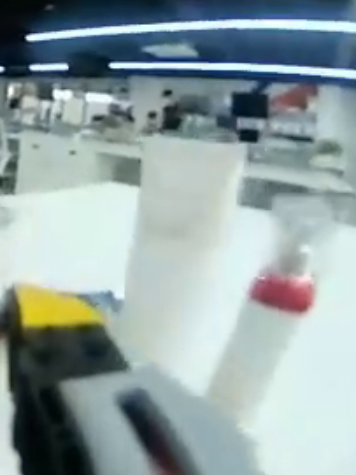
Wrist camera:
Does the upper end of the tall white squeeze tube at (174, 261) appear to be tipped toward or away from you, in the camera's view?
toward

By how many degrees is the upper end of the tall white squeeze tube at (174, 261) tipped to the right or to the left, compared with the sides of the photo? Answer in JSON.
{"direction": "right", "degrees": 13}

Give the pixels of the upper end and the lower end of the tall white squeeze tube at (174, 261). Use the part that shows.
(192, 138) and (139, 379)

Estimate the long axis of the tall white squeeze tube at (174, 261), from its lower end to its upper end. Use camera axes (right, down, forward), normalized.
[0.16, -0.95, -0.27]

